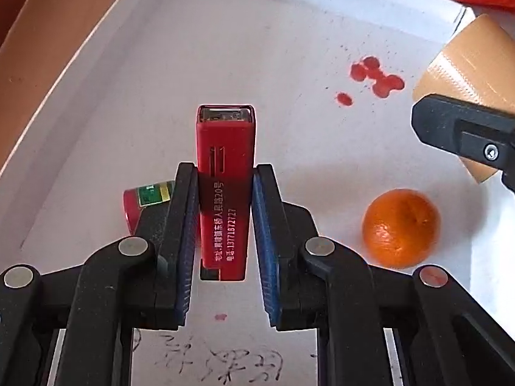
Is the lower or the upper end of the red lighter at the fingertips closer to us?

Upper.

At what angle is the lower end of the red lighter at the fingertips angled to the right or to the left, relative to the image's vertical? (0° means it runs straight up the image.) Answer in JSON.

{"direction": "left", "degrees": 2}

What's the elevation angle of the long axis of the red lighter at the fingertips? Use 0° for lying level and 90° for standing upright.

56°.

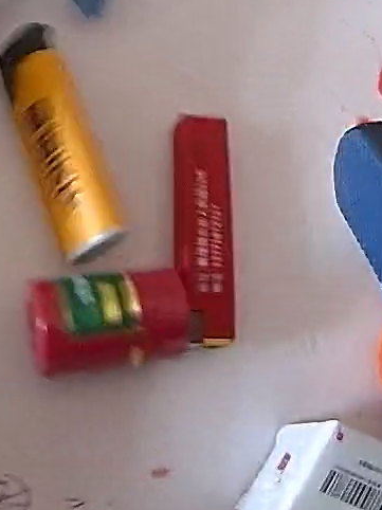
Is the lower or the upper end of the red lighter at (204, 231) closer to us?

Lower.

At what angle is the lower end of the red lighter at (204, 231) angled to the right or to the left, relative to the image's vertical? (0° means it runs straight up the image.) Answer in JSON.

{"direction": "right", "degrees": 4}

